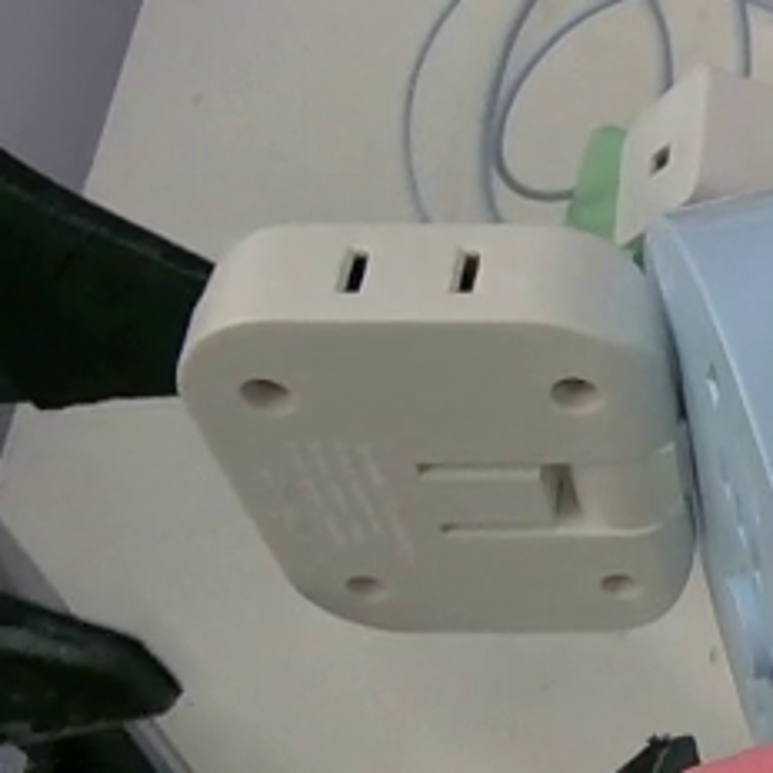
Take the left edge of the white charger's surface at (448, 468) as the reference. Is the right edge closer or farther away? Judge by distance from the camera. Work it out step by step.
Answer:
Normal (right, down, forward): x=-0.25, y=0.68, z=-0.69
Result: Closer
